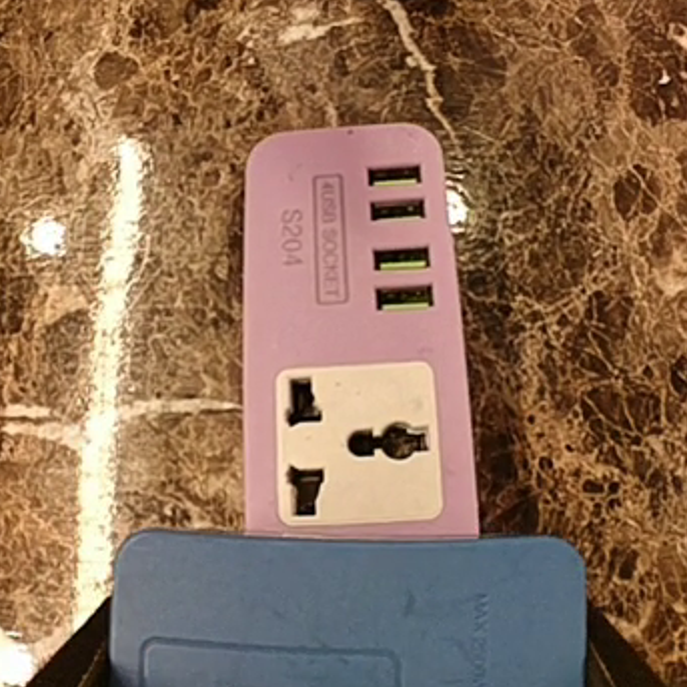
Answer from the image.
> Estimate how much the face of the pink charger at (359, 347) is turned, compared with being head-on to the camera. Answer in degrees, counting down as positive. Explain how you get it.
Normal (right, down, forward): [-0.08, -0.27, -0.96]
Result: -15
